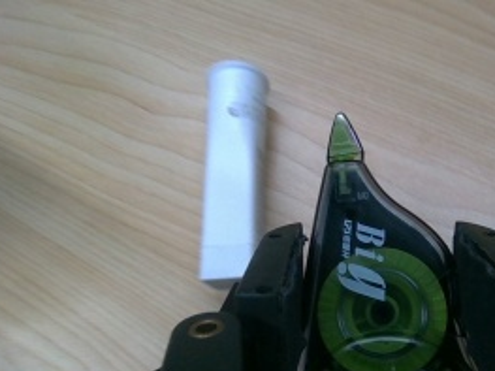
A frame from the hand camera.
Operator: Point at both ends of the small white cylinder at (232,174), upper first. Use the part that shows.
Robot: (238,60) and (227,282)
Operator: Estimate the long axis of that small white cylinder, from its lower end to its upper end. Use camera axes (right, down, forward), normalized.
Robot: x=0.04, y=-0.91, z=0.41
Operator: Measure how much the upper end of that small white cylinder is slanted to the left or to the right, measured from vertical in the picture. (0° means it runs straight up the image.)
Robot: to the right by 3°
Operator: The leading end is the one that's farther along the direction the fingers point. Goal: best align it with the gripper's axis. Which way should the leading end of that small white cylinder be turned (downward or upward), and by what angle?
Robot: turn it downward by 53°
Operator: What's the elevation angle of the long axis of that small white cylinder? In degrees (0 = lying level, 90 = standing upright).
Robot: 3°
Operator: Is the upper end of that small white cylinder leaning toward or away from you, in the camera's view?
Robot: away from me
